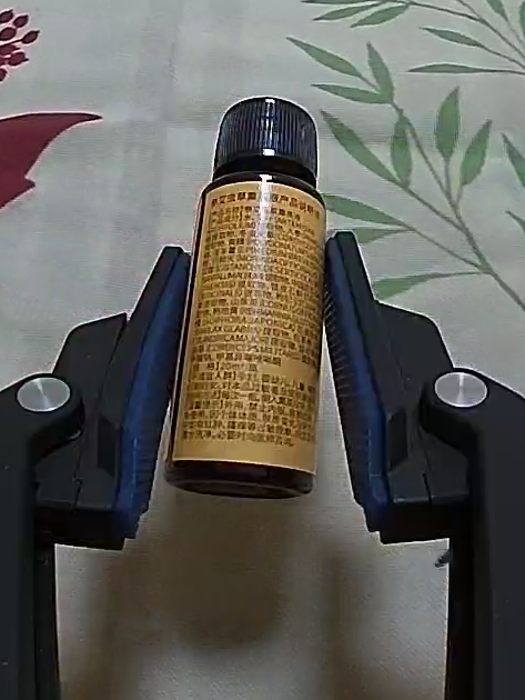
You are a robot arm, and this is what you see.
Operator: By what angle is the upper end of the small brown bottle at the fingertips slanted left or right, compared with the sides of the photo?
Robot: 5 degrees right
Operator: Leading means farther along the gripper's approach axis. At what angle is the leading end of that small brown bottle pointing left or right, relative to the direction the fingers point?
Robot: 6 degrees right
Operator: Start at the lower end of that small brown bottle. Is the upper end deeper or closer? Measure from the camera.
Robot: deeper
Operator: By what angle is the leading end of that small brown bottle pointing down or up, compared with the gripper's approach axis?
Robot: 35 degrees up
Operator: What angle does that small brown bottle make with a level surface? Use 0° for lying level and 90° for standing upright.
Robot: 4 degrees
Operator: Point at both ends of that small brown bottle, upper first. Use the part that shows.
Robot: [273, 98] and [237, 497]
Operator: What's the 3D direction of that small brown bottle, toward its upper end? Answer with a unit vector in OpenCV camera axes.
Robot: [0.08, -0.95, 0.31]
